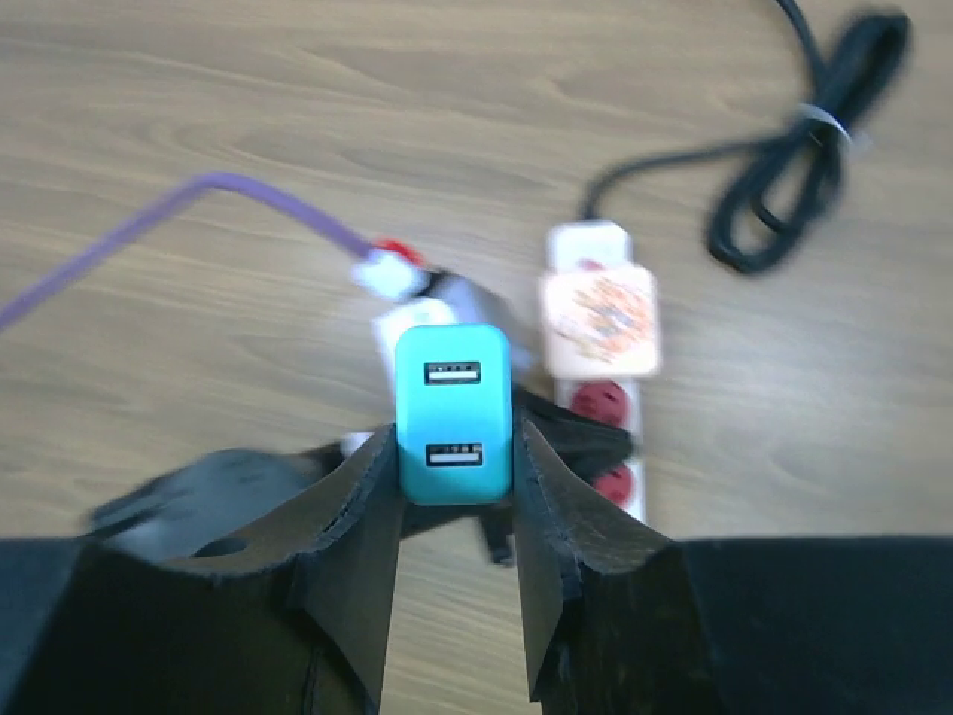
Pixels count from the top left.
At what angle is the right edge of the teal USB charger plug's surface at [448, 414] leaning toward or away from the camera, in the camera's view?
Toward by 7°.
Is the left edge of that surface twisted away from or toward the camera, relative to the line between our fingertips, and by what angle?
Away by 3°.
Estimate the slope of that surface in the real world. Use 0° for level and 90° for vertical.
6°.
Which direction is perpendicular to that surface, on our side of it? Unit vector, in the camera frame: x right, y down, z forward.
[-0.07, -0.04, -1.00]
